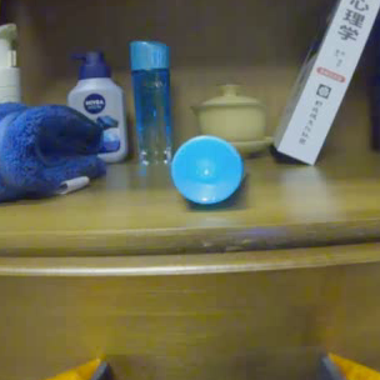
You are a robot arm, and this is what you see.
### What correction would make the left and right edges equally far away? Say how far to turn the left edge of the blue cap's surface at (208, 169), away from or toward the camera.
0 deg

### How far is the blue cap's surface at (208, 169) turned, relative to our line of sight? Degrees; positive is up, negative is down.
-3

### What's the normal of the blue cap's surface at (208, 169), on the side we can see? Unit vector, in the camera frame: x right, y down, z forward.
[-0.04, 0.11, -0.99]

